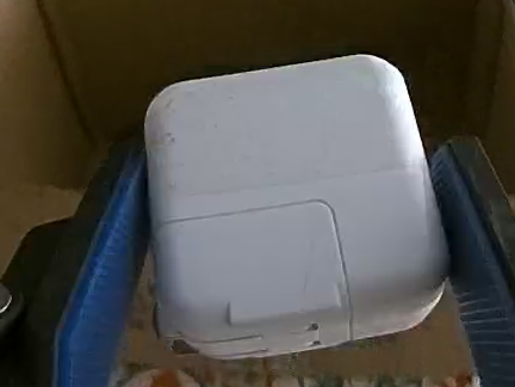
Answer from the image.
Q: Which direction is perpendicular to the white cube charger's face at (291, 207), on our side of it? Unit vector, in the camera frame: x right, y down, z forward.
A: (-0.06, -0.36, -0.93)
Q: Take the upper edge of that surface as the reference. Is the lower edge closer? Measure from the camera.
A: Yes.
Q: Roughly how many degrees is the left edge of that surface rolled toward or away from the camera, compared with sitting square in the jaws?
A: Away from the camera by 2°.
